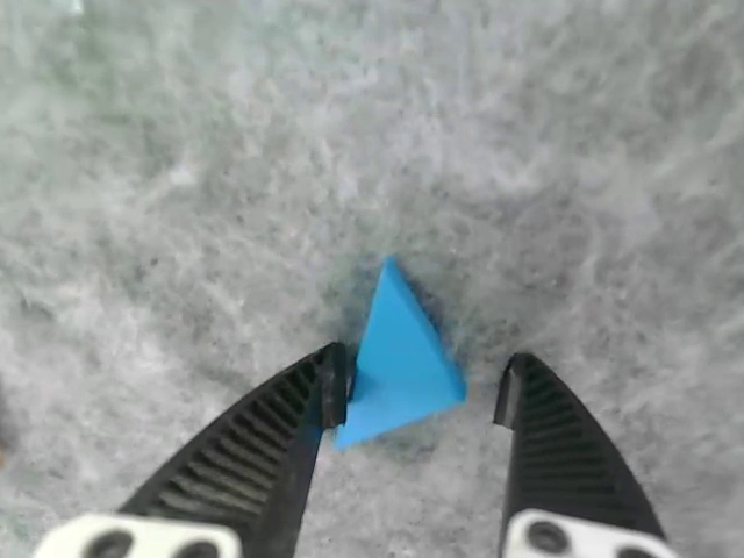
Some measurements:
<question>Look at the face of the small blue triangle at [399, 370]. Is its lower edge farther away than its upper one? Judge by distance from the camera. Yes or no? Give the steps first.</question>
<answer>Normal (right, down, forward): (-0.16, 0.36, -0.92)
Result: yes</answer>
